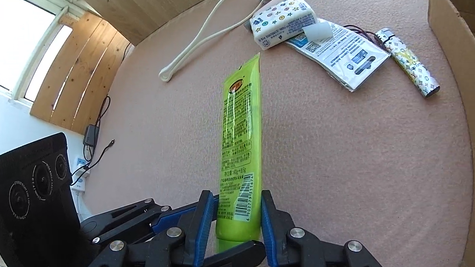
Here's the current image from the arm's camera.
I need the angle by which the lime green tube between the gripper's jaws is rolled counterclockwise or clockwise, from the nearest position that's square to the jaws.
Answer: CW by 2°
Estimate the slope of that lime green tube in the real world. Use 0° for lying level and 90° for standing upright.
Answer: 1°
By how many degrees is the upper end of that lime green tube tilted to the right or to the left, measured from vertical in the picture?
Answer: right by 2°
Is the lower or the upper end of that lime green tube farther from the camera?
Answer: upper
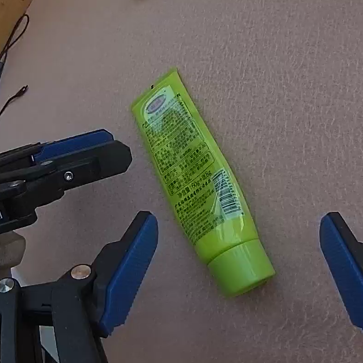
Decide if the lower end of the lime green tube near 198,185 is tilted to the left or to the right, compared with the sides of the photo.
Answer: right
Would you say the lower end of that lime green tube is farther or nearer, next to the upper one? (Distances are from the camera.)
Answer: nearer
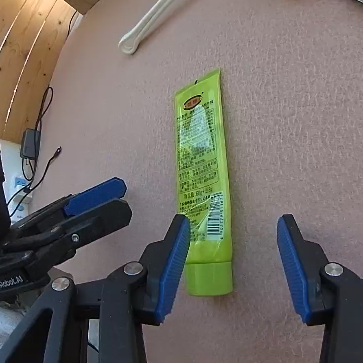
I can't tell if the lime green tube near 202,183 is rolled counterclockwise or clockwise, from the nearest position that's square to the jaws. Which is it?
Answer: CCW
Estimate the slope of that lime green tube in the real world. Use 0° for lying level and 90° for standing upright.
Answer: 6°
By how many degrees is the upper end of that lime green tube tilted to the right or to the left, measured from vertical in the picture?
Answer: left by 6°
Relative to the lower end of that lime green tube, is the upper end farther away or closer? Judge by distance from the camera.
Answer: farther away
